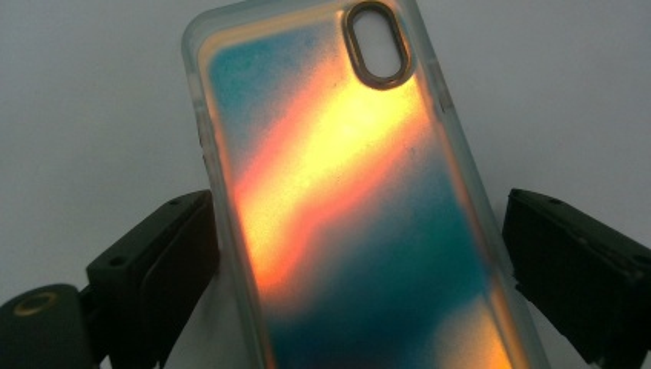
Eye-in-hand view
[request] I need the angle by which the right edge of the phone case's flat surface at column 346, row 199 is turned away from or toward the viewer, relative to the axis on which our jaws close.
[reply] away from the viewer by 1 deg
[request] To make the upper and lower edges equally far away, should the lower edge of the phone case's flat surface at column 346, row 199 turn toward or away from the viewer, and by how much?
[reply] turn it away from the viewer by 8 deg
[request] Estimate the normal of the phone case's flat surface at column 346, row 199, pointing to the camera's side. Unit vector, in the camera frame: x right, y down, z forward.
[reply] (0.01, -0.18, -0.98)
